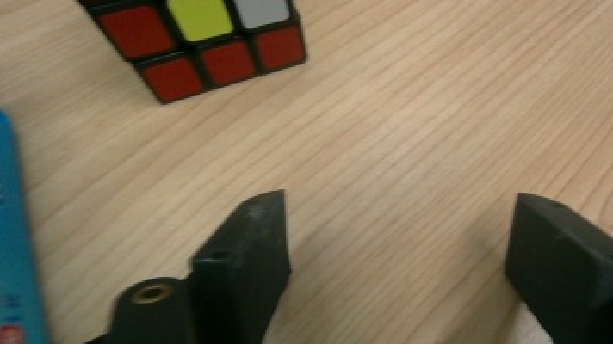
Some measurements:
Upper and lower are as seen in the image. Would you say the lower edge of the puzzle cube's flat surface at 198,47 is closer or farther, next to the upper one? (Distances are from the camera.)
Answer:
Farther
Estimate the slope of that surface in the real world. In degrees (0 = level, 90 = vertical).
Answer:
87 degrees
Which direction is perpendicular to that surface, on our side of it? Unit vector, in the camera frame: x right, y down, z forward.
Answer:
x=0.29, y=0.76, z=-0.58
